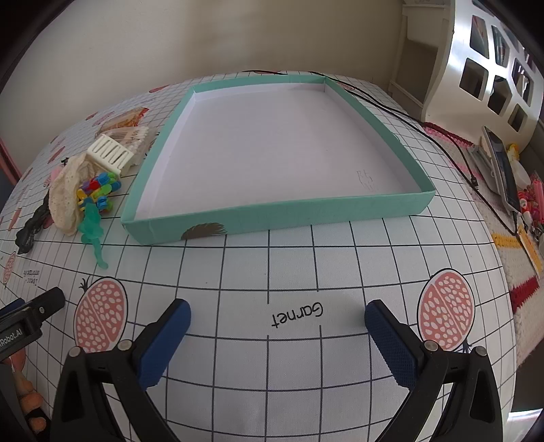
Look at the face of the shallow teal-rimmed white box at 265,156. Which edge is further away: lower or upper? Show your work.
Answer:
Normal (right, down, forward): x=-0.03, y=-0.59, z=-0.81
Result: Upper
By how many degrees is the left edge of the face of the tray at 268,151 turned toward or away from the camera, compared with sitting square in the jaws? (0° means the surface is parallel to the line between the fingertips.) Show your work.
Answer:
Normal (right, down, forward): x=-0.02, y=-0.59, z=-0.81
Line between the fingertips: x=1.00, y=0.00, z=-0.02
Result: 1° away
